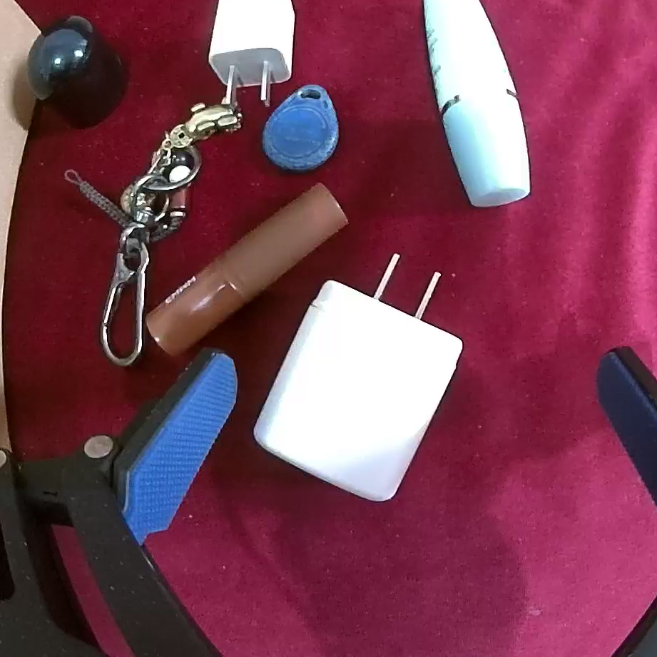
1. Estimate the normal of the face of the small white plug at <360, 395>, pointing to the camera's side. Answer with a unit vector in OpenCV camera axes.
(-0.19, -0.02, -0.98)
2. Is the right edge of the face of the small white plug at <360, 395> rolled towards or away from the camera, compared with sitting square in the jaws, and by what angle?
1° away
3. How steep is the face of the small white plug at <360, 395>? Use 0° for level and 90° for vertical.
3°
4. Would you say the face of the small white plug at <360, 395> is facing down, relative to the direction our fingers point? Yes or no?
No
